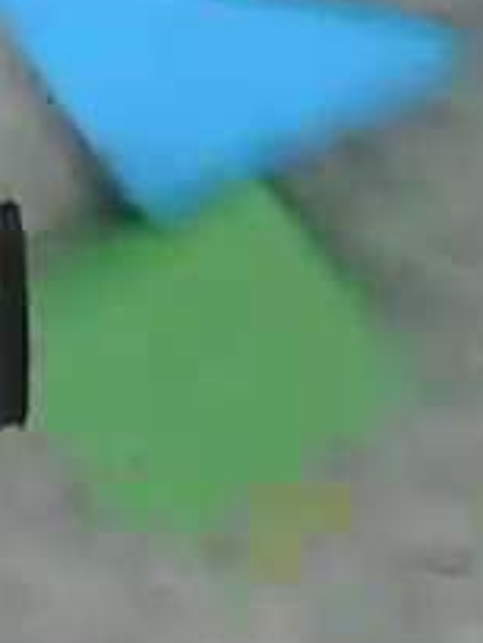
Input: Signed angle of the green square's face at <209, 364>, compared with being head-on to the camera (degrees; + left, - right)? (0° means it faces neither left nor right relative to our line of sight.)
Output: -19
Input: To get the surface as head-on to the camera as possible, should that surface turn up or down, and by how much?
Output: Turn it 37 degrees up.
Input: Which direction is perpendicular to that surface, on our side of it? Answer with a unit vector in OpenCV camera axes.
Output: [0.28, 0.56, -0.78]
